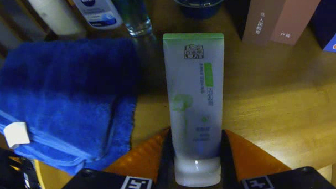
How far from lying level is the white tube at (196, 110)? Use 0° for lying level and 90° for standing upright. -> 32 degrees.
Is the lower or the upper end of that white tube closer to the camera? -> Upper.
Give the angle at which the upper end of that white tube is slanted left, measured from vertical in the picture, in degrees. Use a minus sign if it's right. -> 2
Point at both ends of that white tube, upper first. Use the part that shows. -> (194, 33) and (199, 186)
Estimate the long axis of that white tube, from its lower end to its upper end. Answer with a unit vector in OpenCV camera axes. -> x=-0.04, y=-0.97, z=-0.23
